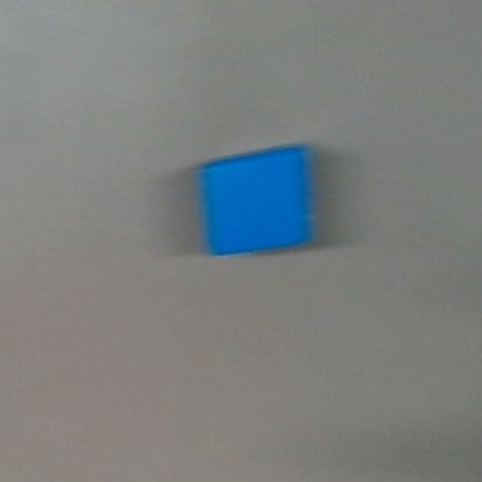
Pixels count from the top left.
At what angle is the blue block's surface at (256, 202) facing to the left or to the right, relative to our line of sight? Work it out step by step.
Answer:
Normal (right, down, forward): x=-0.11, y=0.14, z=-0.98
Result: 5° left
